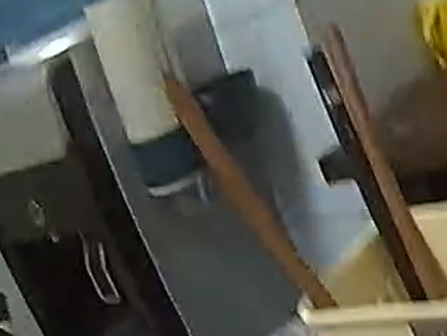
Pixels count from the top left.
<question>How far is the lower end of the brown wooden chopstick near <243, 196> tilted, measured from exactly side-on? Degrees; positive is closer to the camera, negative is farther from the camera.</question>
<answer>-8</answer>
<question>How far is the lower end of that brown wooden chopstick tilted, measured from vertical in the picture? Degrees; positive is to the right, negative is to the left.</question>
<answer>35</answer>
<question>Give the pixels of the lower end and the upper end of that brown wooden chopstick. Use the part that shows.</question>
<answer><328, 311> and <165, 77></answer>
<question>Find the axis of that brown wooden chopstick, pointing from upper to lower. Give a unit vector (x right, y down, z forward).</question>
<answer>[0.59, 0.80, 0.09]</answer>
